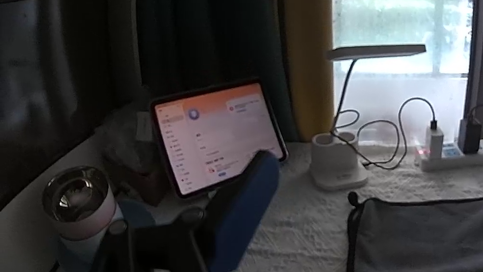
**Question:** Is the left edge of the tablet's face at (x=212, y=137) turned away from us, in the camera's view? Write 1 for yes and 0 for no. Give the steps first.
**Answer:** Normal (right, down, forward): [0.37, -0.12, -0.92]
Result: 0

